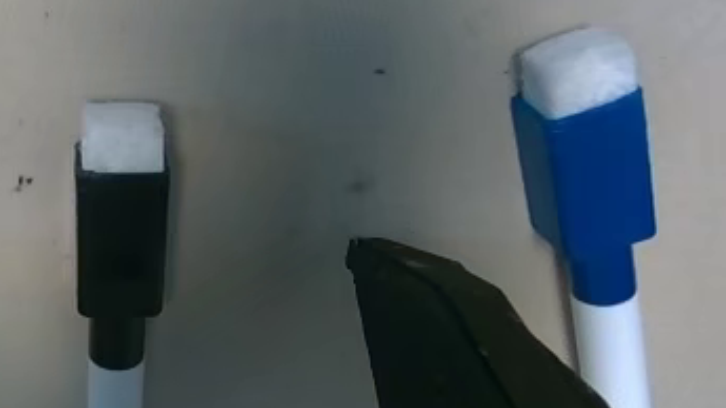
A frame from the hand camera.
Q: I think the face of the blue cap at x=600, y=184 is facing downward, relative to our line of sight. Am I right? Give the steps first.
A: Normal (right, down, forward): x=0.23, y=0.48, z=-0.85
Result: Yes.
